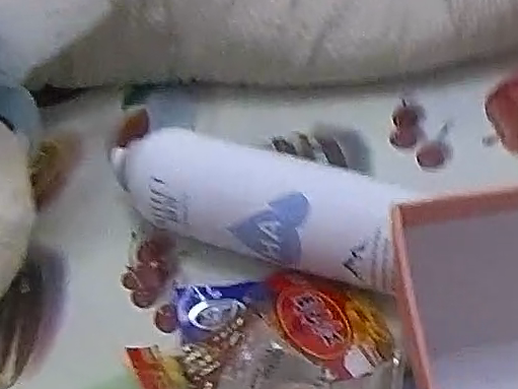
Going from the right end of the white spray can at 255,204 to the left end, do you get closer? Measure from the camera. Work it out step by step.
Ends: left 111,156; right 403,249
Axis, right to left (right, down, forward): x=-0.87, y=-0.25, z=0.43
Result: No.
